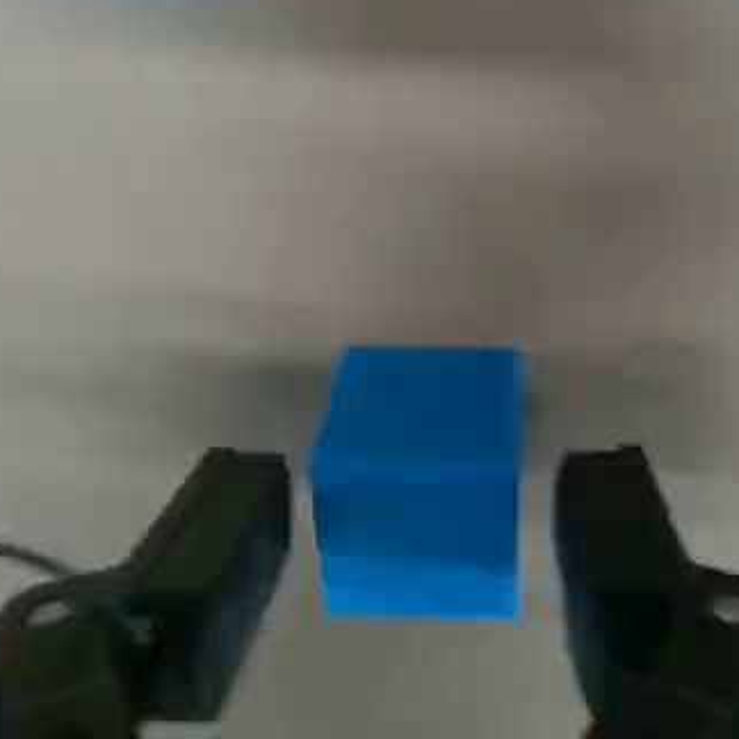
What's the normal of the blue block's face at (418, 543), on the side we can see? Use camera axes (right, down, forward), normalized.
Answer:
[-0.15, 0.52, -0.84]
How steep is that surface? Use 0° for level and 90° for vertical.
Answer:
3 deg
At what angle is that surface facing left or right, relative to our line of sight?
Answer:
Left by 7 deg
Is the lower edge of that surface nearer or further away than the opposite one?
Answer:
Further away
